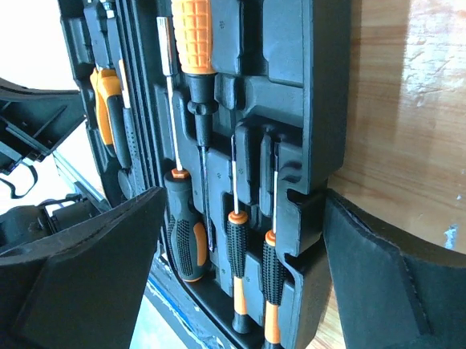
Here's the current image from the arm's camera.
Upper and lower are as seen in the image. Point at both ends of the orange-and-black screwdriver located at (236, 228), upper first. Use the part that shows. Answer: (233, 135) and (240, 333)
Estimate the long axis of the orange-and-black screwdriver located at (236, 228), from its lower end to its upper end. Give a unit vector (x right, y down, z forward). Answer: x=-0.03, y=-0.90, z=-0.44
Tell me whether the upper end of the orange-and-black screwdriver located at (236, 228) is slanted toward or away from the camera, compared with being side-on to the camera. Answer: toward
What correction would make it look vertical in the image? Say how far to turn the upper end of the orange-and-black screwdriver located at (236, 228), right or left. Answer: turn it 2 degrees right
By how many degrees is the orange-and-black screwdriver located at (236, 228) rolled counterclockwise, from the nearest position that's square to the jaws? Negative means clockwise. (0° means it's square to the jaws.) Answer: 1
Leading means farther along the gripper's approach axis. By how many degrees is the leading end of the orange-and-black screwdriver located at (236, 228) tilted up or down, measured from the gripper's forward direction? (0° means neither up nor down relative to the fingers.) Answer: 63 degrees up
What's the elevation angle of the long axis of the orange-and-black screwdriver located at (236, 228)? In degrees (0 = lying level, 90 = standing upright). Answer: 1 degree
